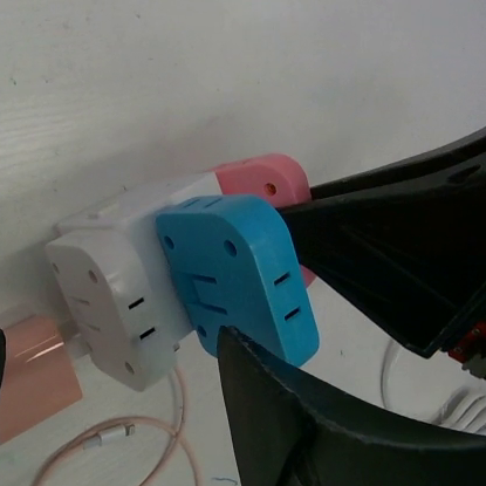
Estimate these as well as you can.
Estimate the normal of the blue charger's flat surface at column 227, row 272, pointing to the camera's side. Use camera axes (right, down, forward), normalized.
(-0.68, 0.40, -0.61)
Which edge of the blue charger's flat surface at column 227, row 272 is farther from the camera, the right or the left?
Left.
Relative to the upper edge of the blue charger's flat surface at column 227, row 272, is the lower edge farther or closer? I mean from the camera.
Farther.
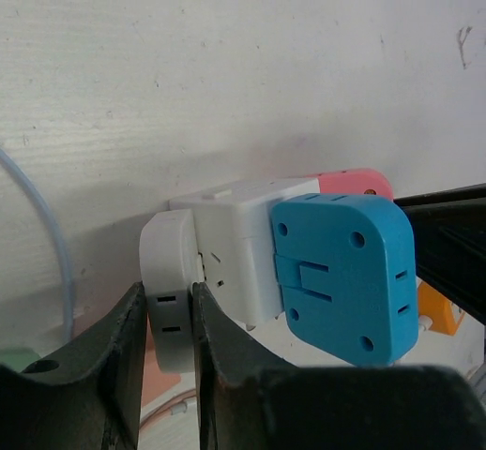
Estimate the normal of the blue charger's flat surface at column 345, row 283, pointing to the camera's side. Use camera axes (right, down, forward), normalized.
(-0.77, 0.24, -0.59)
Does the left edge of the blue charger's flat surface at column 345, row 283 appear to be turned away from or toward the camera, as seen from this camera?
Away.
